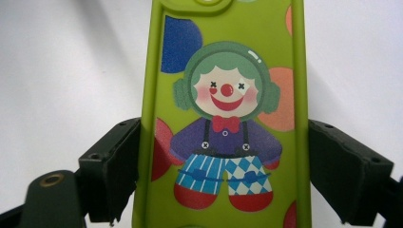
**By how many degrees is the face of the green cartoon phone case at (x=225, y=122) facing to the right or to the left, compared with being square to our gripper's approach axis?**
1° left

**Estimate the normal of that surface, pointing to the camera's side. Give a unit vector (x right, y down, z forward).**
[-0.02, -0.16, -0.99]

